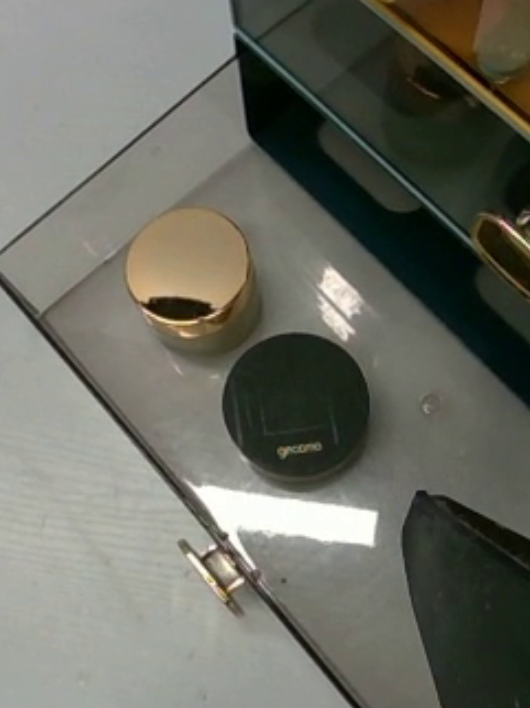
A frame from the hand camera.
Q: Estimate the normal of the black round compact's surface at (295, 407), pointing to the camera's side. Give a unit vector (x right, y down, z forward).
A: (-0.03, -0.31, -0.95)
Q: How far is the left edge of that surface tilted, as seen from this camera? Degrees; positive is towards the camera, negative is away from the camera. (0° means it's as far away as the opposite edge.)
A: 0
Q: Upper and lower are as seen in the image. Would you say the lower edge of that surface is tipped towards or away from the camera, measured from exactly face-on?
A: Towards the camera.
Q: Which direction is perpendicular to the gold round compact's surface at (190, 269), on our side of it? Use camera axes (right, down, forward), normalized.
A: (-0.03, -0.29, -0.96)
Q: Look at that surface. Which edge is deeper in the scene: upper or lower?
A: The upper edge.
